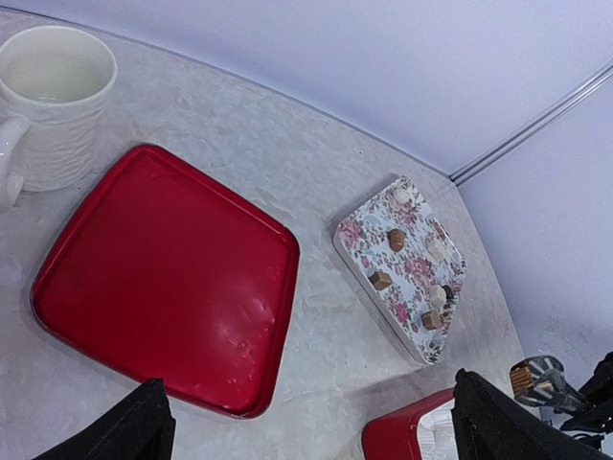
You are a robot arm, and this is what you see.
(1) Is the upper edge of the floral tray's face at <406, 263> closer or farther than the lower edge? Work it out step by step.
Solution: Normal (right, down, forward): (0.61, -0.48, -0.63)
Result: Farther
